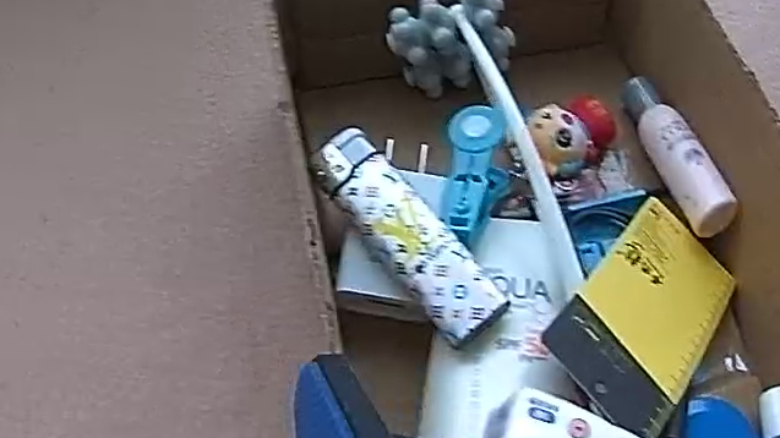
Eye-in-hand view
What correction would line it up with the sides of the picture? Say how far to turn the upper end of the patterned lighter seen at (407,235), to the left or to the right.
Turn it 38° right.
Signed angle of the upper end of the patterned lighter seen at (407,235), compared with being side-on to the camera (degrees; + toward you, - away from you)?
-19
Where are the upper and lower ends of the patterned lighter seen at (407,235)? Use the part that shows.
(329,140) and (481,333)
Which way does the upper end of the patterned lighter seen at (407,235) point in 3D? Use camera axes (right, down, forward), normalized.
x=-0.59, y=-0.73, z=0.34
